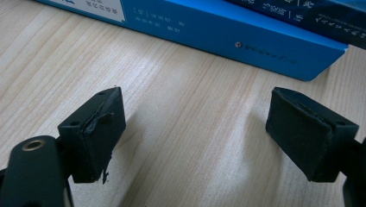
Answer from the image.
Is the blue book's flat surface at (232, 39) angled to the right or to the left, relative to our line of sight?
to the left

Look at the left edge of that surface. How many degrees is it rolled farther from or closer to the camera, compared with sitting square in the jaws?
farther from the camera by 20 degrees

